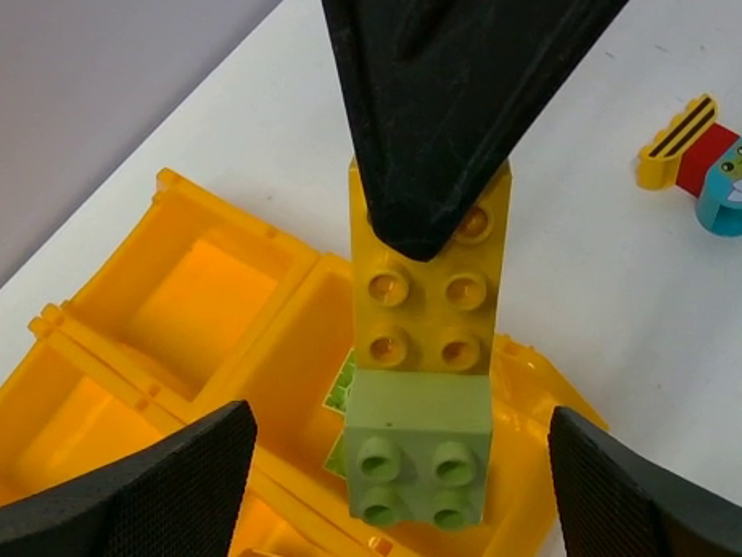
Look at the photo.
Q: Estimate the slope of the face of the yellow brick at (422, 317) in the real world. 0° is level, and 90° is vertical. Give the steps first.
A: Normal (right, down, forward): x=-0.05, y=0.44, z=-0.90
Up: x=-0.27, y=-0.48, z=-0.84
Result: 56 deg.
